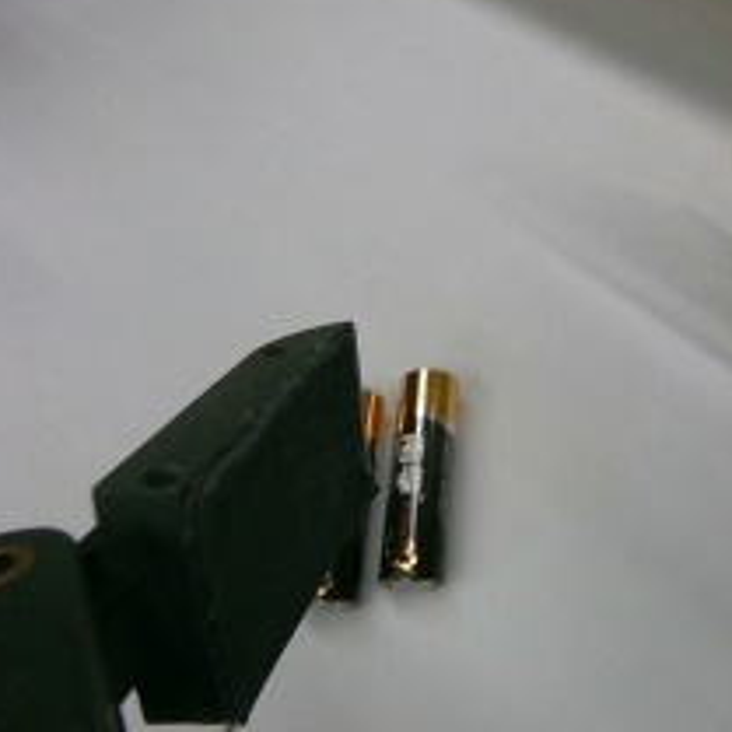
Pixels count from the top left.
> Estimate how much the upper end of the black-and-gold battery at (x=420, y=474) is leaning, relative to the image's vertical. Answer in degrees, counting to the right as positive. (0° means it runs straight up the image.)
6
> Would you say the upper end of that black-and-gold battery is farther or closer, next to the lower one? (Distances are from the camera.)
Farther
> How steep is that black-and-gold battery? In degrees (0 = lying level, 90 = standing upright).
3°
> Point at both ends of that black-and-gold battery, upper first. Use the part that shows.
(x=431, y=369) and (x=409, y=587)
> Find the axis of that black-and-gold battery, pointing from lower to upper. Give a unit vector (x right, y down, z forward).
x=0.12, y=-0.91, z=0.39
